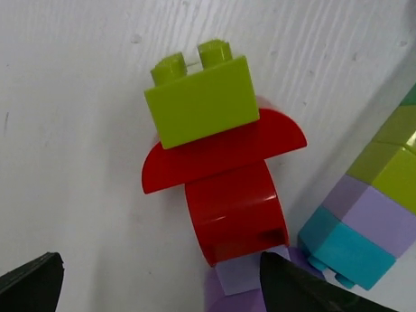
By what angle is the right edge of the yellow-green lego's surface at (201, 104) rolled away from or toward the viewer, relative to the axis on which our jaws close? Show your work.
Normal (right, down, forward): [-0.04, 0.19, -0.98]
Line between the fingertips: [1.00, 0.00, 0.10]
Result: toward the viewer by 8 degrees
